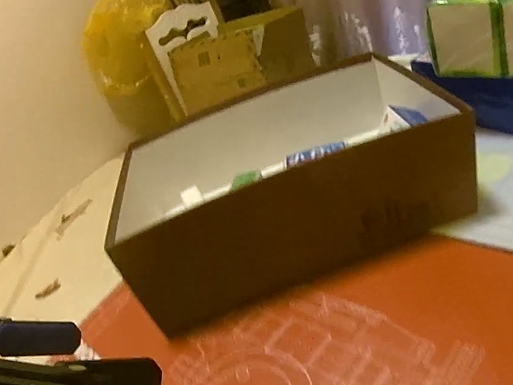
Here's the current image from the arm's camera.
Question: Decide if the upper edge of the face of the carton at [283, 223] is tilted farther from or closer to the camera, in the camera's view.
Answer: closer to the camera

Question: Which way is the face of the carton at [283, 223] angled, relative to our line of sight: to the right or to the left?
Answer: to the right

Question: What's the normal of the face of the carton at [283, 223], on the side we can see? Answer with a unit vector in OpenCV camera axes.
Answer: (0.15, 0.47, -0.87)

